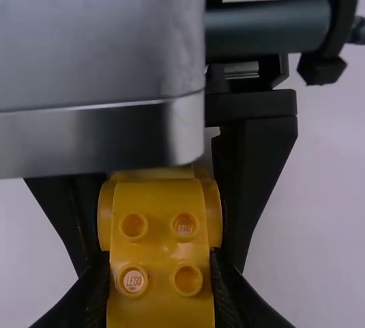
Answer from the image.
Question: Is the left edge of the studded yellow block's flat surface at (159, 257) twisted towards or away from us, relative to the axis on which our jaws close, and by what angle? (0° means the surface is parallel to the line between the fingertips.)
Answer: 0 degrees

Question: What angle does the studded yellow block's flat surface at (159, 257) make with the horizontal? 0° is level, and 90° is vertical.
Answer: 5 degrees

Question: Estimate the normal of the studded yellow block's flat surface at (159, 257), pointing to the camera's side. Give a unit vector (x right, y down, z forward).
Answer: x=0.07, y=-0.36, z=-0.93

